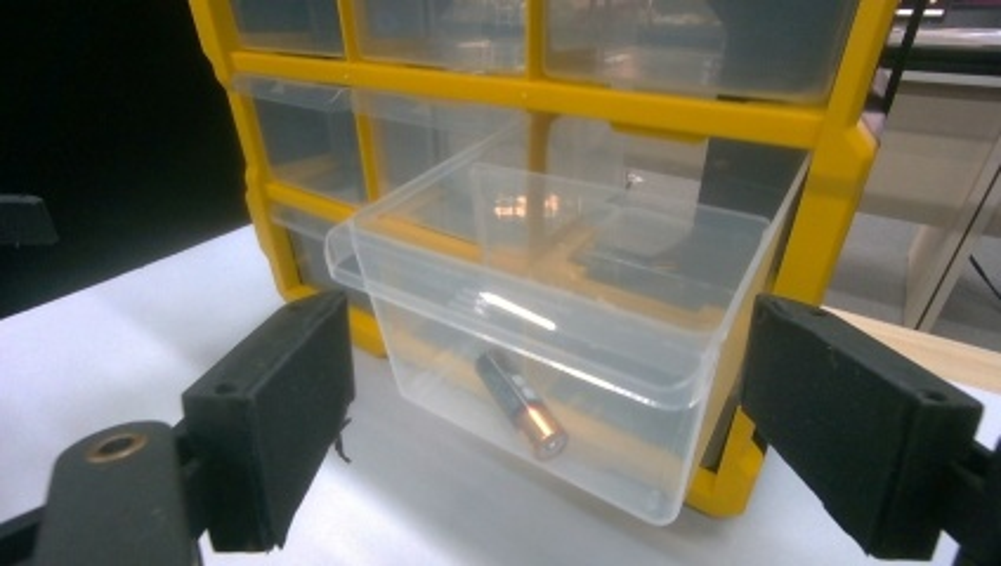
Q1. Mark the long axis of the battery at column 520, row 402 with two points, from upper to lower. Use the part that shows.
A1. column 483, row 355 and column 559, row 452

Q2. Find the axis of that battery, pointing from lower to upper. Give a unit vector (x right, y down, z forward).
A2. [-0.61, -0.79, -0.04]

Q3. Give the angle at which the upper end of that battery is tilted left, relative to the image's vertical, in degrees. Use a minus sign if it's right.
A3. 38

